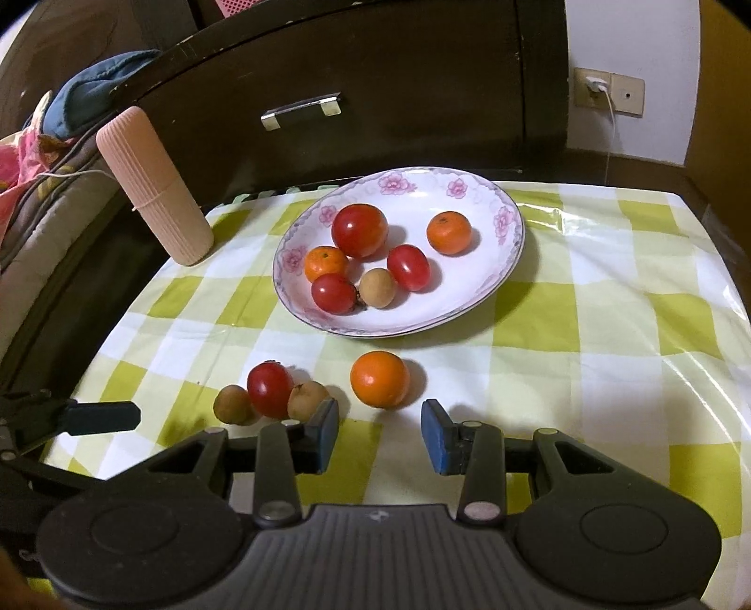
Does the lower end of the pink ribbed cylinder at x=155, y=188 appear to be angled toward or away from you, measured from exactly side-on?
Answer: away
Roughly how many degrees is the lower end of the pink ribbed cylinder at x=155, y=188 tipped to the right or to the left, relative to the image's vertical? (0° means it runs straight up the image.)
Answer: right by 32 degrees
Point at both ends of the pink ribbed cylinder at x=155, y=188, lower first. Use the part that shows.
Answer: x=202, y=258 and x=114, y=118
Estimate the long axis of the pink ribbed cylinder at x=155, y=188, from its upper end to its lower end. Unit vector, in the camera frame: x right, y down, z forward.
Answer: (0.24, 0.65, 0.72)
